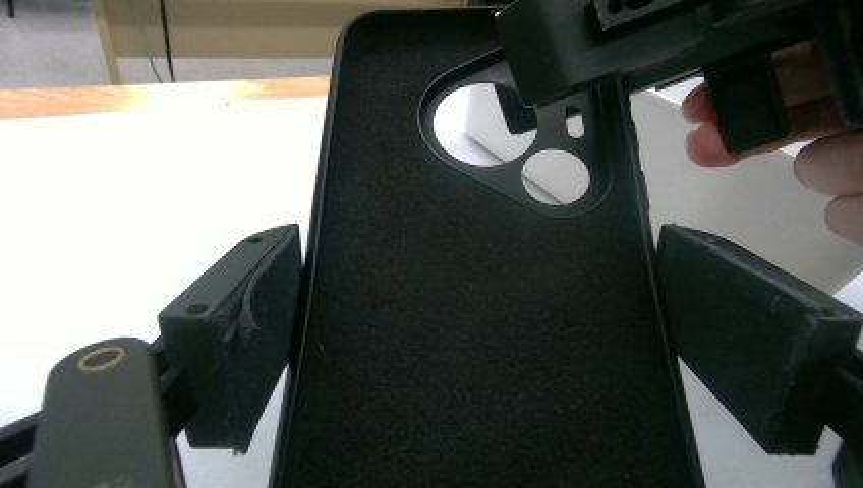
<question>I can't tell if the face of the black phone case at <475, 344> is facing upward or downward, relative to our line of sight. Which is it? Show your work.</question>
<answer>Normal (right, down, forward): x=-0.01, y=-0.49, z=-0.87
Result: upward</answer>
